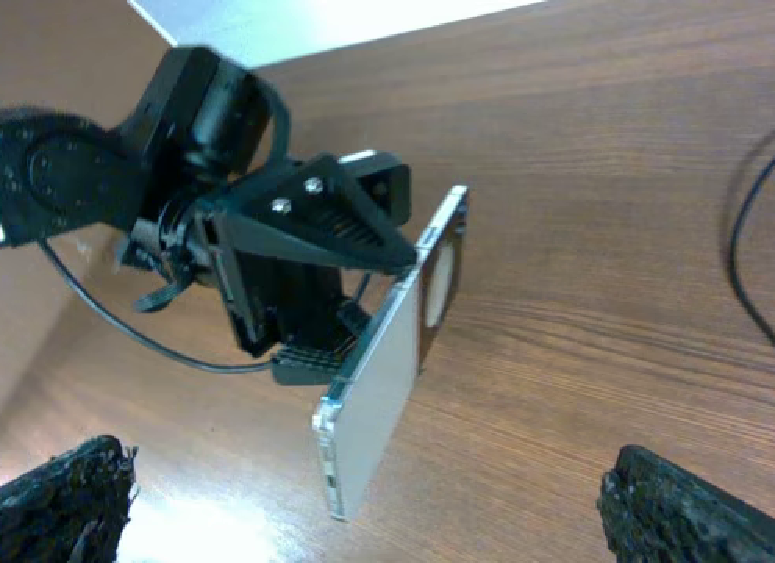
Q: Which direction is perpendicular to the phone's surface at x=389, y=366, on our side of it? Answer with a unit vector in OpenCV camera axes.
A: x=0.93, y=0.21, z=-0.32
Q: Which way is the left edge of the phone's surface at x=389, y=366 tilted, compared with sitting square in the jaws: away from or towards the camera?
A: towards
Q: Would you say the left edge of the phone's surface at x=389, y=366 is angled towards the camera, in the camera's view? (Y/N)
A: Y
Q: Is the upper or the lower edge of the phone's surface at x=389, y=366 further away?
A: lower
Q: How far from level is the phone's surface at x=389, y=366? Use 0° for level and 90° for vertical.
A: 72°
